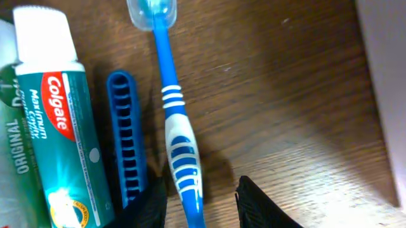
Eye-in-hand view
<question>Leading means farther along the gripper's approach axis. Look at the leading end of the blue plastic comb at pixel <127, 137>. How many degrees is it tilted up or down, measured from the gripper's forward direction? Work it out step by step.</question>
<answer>Ends: upper <117, 71>; lower <137, 204>
Axis, lower to upper (right, down, forward): x=-0.10, y=-0.99, z=-0.10
Fingers: x=0.01, y=-0.44, z=0.90
Result: 70 degrees up</answer>
